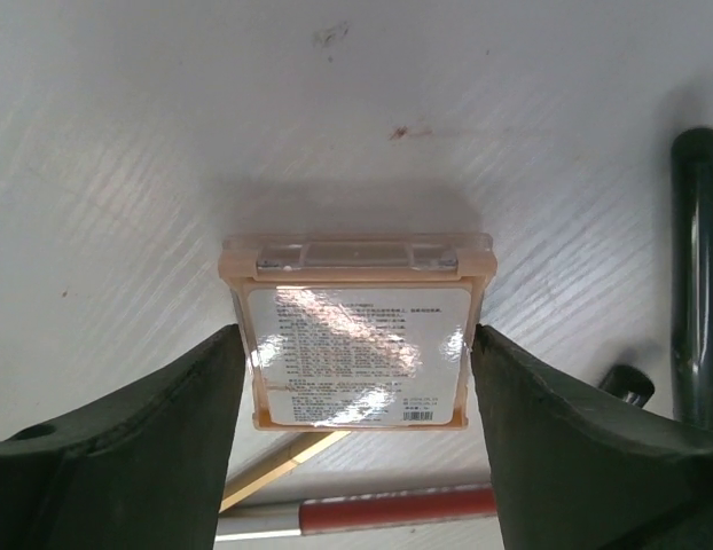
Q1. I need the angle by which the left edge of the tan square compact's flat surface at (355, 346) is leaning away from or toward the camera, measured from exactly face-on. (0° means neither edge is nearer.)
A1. away by 1°

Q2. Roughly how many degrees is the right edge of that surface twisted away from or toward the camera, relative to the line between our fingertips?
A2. 0°

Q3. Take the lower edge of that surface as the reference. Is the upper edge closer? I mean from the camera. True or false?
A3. true

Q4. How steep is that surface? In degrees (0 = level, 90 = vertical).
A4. 1°

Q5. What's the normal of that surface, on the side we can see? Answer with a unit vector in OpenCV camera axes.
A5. [-0.01, 0.59, -0.80]

